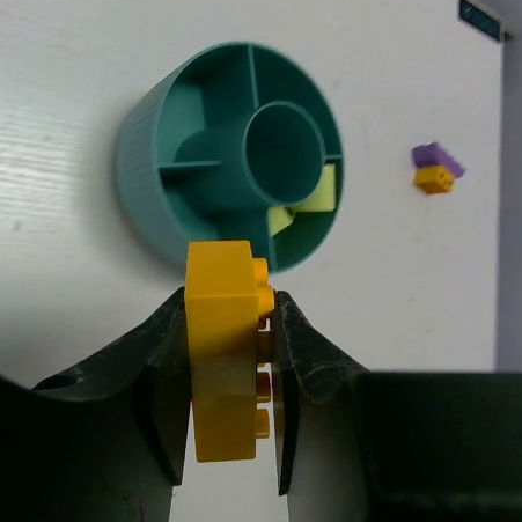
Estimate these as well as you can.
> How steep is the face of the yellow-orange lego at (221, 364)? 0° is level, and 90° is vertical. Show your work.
Normal (right, down, forward): (0.10, 0.40, -0.91)
Up: (0.58, 0.03, -0.81)
Result: 36°
